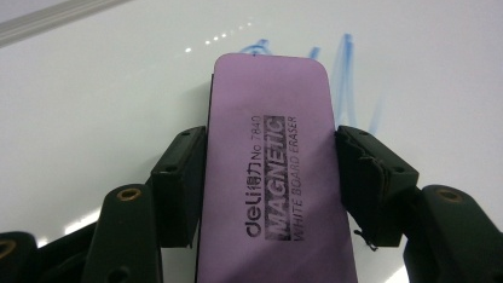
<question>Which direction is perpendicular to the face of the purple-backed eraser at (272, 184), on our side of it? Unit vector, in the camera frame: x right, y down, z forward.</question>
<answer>(0.07, -0.40, -0.92)</answer>
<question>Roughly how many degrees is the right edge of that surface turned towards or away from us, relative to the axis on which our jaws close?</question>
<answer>3° away</answer>
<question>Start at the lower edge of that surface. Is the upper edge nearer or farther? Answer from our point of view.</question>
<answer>Farther</answer>
